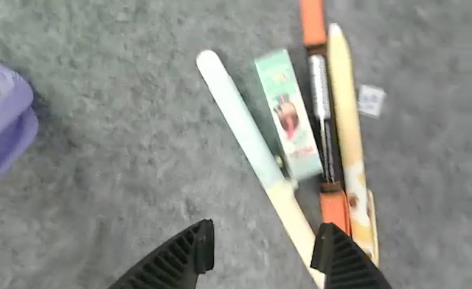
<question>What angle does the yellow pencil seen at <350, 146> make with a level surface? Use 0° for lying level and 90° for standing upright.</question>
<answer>0 degrees</answer>
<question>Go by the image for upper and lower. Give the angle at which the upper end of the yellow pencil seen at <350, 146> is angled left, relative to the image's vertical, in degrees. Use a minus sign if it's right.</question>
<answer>8</answer>
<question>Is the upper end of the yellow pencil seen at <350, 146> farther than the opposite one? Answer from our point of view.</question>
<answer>No</answer>
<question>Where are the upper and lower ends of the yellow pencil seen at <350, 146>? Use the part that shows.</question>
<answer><333, 23> and <366, 264></answer>
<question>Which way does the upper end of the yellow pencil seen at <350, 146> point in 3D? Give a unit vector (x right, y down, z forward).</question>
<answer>x=-0.20, y=-0.97, z=-0.10</answer>
